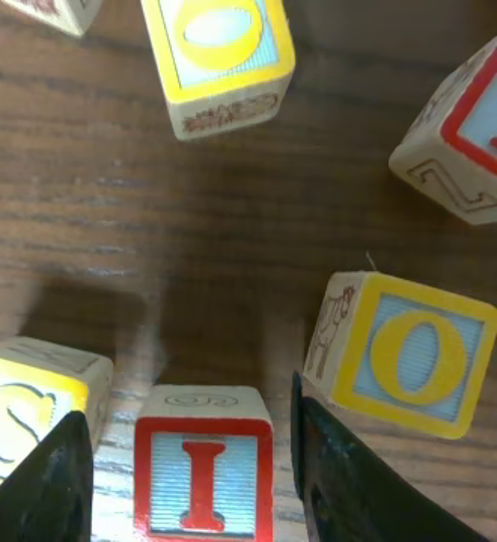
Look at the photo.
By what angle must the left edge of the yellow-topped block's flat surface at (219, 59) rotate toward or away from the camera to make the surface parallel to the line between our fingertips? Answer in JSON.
{"turn": "toward", "degrees": 4}
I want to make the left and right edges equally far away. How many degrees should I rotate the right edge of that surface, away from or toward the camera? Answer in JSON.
{"turn": "none", "degrees": 0}
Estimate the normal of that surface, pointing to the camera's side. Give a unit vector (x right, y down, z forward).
x=0.06, y=0.03, z=-1.00
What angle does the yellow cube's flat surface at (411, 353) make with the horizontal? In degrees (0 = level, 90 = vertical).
0 degrees
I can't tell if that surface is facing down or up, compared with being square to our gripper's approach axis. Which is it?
up
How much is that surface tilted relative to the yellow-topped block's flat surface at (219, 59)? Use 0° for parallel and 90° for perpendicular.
3 degrees
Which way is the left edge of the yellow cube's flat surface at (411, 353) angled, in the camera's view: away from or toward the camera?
toward
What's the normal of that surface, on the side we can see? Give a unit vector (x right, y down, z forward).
x=0.08, y=-0.02, z=-1.00
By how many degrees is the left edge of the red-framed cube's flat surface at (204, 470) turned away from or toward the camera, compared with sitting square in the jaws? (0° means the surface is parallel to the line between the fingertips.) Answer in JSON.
{"direction": "away", "degrees": 2}
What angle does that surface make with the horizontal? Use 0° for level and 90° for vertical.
1 degree
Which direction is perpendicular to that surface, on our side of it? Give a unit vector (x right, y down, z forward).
x=0.10, y=-0.03, z=-0.99
